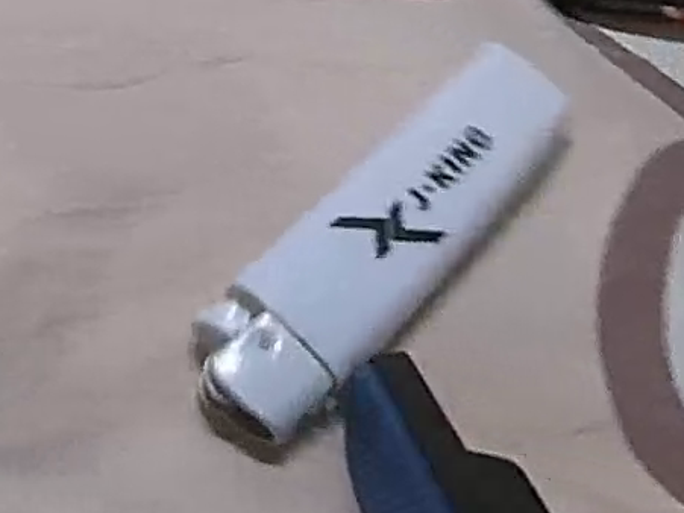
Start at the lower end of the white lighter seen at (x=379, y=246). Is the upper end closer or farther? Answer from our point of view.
farther
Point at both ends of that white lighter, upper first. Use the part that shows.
(x=541, y=74) and (x=208, y=410)
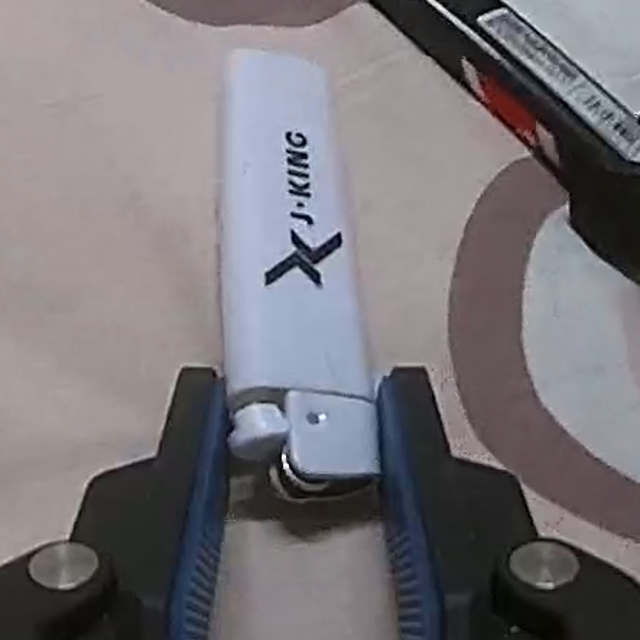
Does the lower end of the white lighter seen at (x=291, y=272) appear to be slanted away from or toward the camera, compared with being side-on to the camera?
toward
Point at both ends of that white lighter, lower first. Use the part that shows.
(x=310, y=497) and (x=272, y=47)
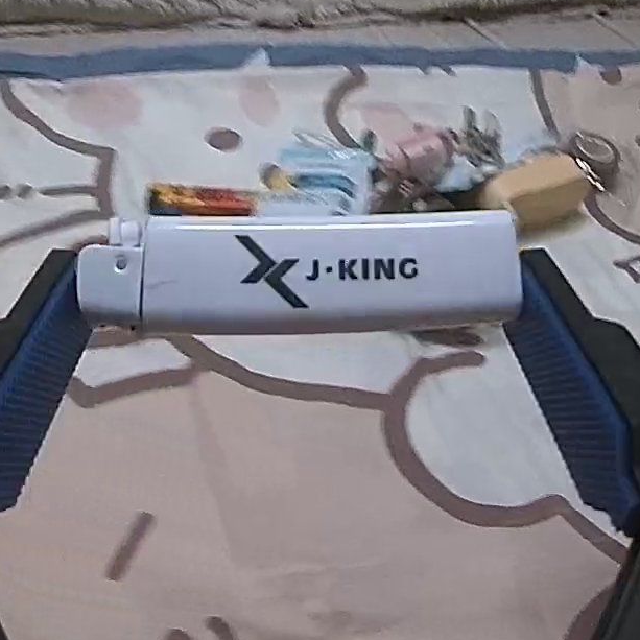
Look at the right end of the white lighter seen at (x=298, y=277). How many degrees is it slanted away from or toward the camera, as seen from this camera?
1 degree away
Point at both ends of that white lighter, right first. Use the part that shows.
(x=520, y=264) and (x=76, y=274)
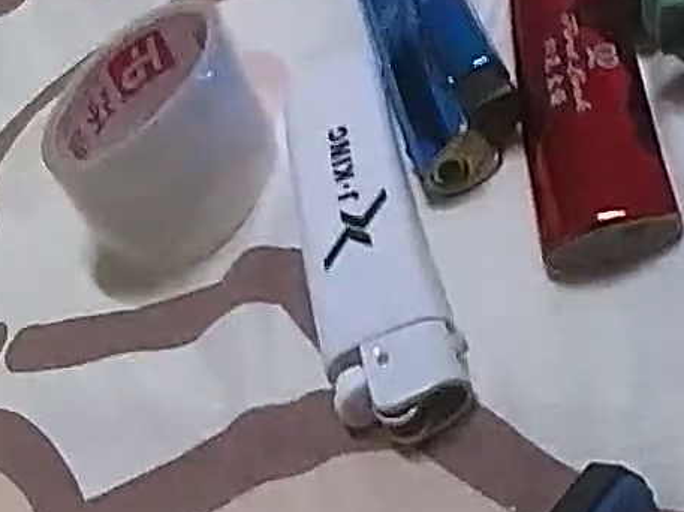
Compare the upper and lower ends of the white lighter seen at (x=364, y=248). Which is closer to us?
lower
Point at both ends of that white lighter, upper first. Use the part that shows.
(x=331, y=50) and (x=417, y=441)
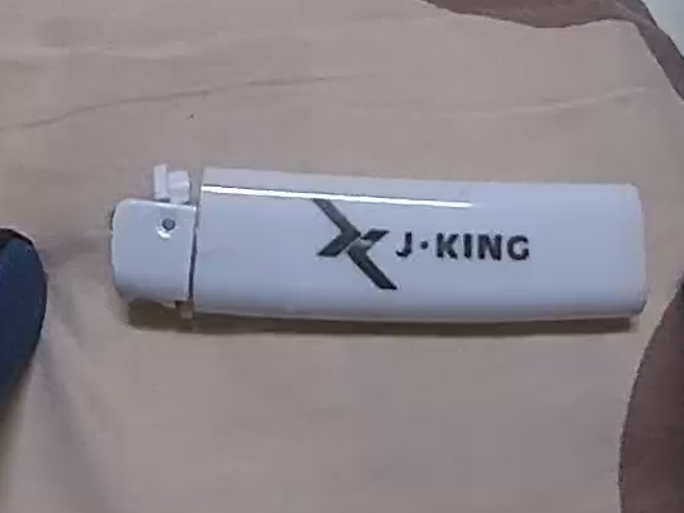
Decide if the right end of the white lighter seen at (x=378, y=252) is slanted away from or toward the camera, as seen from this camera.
away
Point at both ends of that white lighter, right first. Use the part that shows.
(x=644, y=244) and (x=111, y=242)
